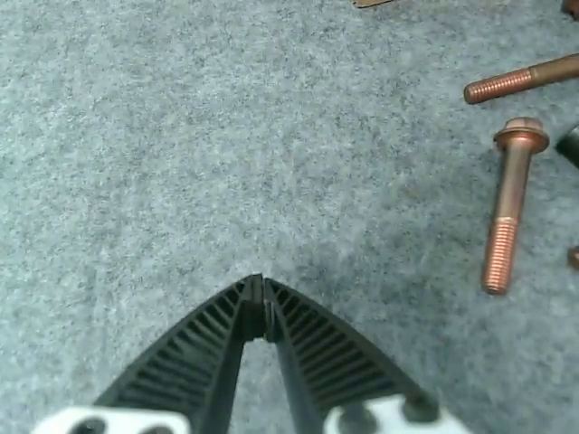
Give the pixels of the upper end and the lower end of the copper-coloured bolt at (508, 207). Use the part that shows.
(525, 118) and (492, 293)
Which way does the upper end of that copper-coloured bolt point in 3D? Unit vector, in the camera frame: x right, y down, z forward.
x=0.31, y=-0.92, z=0.26
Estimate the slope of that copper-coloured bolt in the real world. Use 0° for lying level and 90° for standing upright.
5°
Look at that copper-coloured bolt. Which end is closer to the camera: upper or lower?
the lower end
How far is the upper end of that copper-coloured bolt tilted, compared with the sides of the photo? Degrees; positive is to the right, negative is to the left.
11
